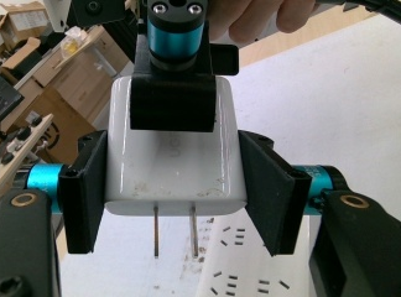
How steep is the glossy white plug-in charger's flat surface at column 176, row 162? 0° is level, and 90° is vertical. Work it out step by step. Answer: Normal (right, down, forward): (0.23, -0.44, -0.87)
Up: (-0.51, -0.64, -0.58)
Result: 48°
